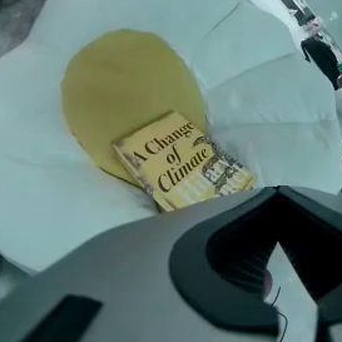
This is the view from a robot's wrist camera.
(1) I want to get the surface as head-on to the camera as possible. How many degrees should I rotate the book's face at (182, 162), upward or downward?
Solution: Turn it 28 degrees downward
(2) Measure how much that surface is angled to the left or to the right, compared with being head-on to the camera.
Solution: 5 degrees to the right
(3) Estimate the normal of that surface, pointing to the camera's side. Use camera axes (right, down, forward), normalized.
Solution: x=0.03, y=-0.44, z=-0.90
